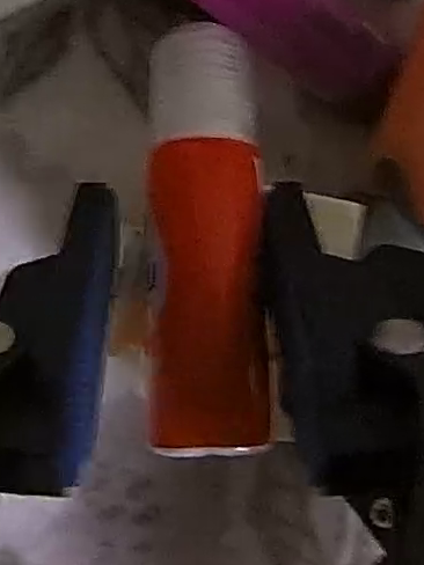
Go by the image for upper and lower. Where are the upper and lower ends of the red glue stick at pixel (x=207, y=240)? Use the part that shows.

(x=196, y=24) and (x=217, y=453)

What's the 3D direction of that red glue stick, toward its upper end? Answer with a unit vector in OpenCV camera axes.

(-0.05, -0.99, 0.13)

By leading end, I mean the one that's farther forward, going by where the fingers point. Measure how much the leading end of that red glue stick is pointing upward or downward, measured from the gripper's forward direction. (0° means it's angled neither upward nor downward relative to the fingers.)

46 degrees up

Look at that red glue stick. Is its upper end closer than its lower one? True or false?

false

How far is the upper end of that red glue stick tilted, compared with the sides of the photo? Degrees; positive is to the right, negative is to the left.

-3

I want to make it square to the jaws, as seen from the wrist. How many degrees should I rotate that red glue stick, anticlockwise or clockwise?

turn it 3 degrees clockwise

